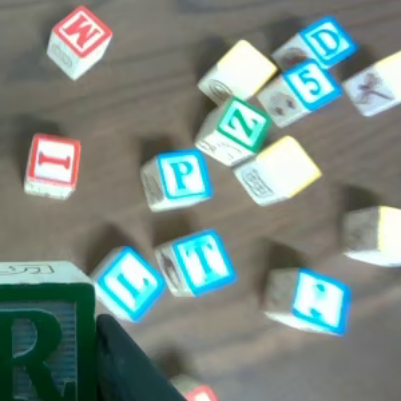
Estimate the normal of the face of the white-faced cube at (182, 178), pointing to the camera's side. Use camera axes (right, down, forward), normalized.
(0.42, -0.19, -0.89)
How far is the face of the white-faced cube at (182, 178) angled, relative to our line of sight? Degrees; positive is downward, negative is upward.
-15
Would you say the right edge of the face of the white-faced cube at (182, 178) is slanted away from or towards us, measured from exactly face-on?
away
